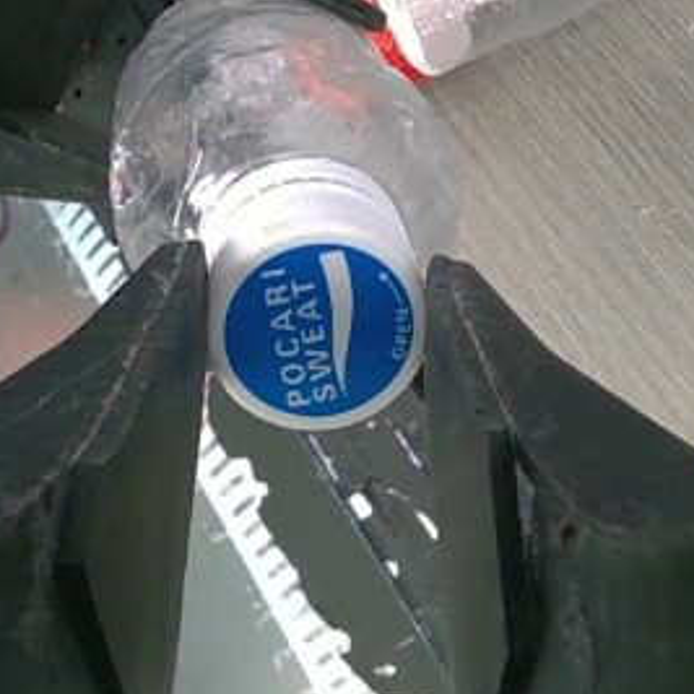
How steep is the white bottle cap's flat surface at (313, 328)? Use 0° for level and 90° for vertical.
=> 37 deg
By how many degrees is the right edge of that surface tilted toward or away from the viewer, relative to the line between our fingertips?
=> away by 2 deg
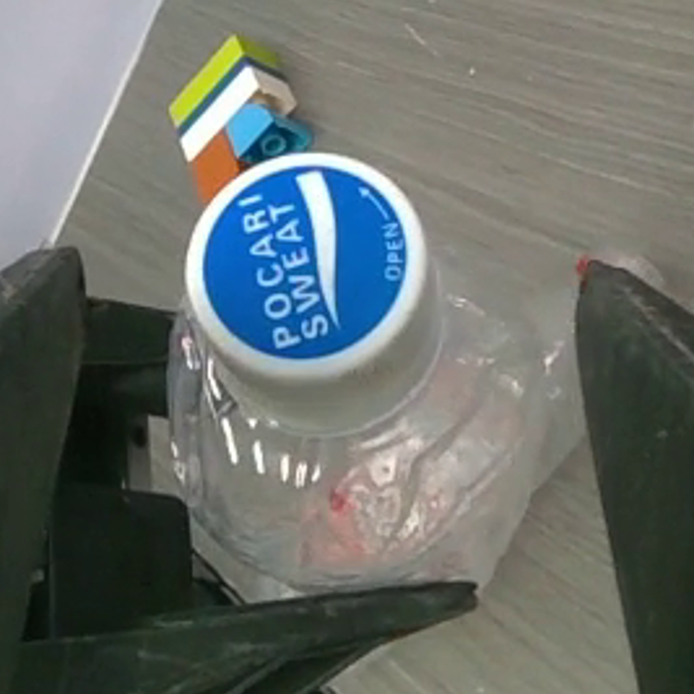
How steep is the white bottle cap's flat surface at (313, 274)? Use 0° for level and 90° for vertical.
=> 37 deg
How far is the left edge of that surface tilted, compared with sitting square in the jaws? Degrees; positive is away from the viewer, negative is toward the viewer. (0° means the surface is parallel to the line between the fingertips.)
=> 6
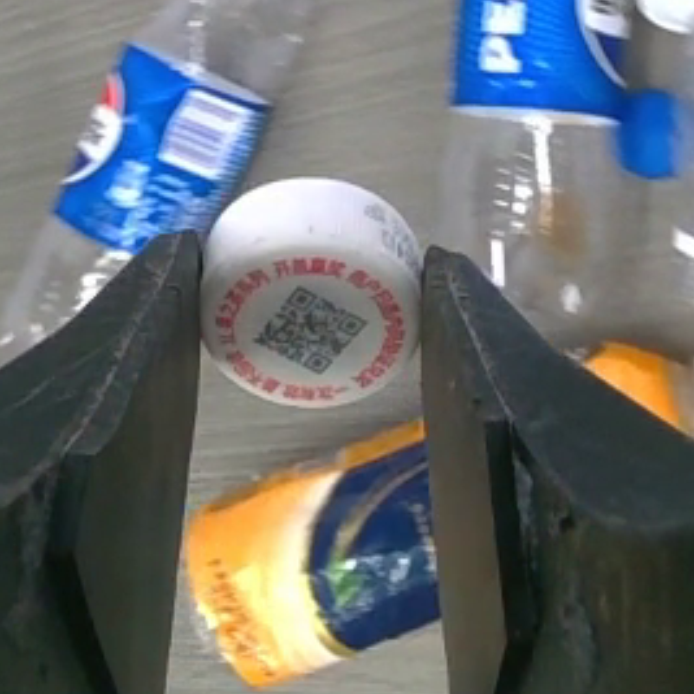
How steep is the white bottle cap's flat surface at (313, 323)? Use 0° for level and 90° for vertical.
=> 45 deg
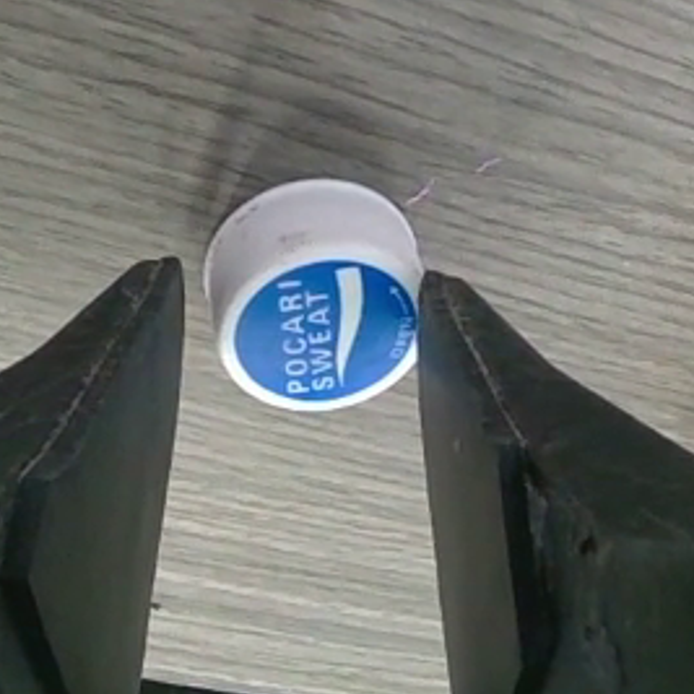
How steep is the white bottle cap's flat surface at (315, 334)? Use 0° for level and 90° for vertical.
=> 11 deg
